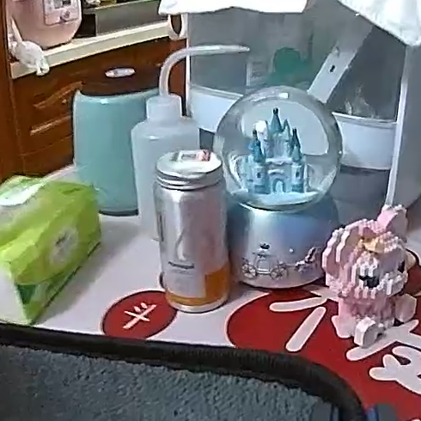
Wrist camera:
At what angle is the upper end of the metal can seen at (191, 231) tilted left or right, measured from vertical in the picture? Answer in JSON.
{"direction": "left", "degrees": 2}
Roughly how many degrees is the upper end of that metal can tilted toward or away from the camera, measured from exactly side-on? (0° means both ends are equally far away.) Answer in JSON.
{"direction": "toward", "degrees": 27}
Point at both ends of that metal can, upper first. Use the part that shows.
(189, 150) and (195, 312)
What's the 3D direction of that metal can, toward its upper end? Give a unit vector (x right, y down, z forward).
[-0.02, -0.91, -0.40]
